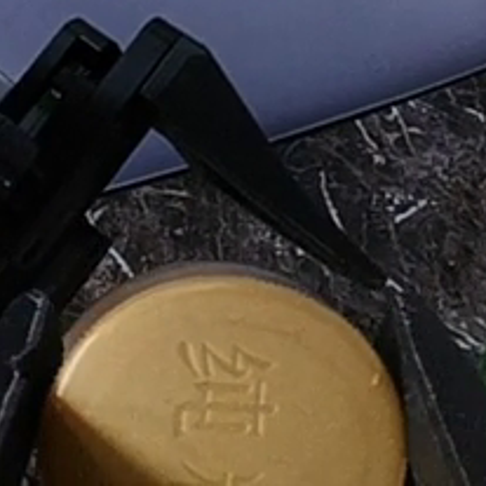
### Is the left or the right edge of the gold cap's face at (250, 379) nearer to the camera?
Left.

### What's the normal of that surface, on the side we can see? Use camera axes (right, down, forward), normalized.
x=0.18, y=-0.26, z=-0.95

